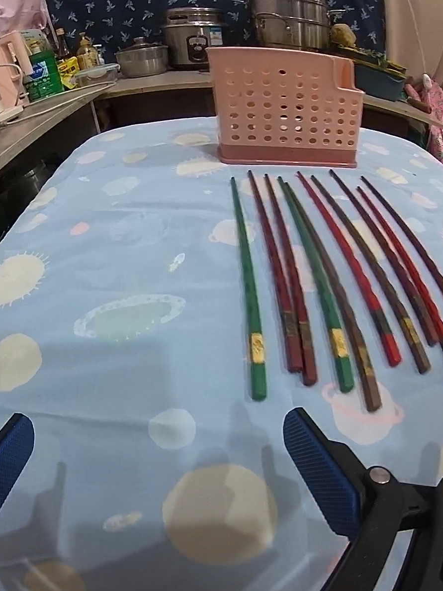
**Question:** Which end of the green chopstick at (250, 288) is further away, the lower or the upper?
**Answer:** the upper end

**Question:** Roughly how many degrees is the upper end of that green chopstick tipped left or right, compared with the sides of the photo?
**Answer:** left by 7°

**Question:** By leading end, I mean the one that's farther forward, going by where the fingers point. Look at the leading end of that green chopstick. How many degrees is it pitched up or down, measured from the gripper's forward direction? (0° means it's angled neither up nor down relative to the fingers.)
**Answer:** up by 38°

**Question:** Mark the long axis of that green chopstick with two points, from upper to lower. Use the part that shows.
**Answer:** (231, 177) and (259, 400)

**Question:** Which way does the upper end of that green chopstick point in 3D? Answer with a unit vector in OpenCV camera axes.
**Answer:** x=-0.02, y=-0.74, z=0.68

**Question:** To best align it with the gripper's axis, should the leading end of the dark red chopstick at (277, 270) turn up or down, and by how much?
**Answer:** turn it down by 38°

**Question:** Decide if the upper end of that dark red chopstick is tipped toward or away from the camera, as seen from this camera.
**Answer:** away from the camera

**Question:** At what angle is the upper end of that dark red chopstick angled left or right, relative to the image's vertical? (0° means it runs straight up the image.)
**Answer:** left by 14°

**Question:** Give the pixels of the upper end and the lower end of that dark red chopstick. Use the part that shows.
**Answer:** (248, 170) and (297, 372)

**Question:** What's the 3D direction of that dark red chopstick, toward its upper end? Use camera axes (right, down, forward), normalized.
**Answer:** x=-0.03, y=-0.74, z=0.68

